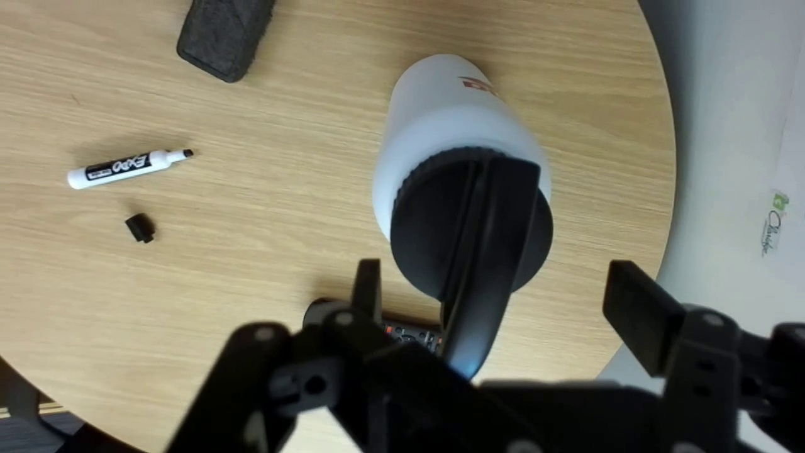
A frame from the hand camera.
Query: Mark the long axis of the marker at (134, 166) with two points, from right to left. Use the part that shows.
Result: (192, 152) and (68, 182)
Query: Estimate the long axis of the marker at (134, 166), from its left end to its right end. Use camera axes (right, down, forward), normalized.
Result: x=0.97, y=-0.22, z=-0.07
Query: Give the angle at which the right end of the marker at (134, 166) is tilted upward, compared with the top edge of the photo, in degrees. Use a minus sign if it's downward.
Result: 13
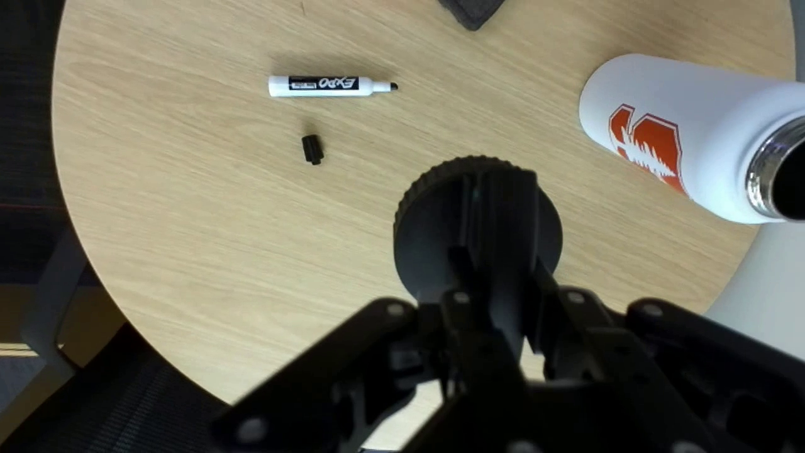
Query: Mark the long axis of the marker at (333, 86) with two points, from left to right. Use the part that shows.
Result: (268, 86) and (397, 87)
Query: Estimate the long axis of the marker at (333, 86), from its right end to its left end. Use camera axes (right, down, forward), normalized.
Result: x=-0.99, y=0.03, z=-0.10
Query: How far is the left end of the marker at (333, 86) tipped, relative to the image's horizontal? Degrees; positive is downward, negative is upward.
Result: 0
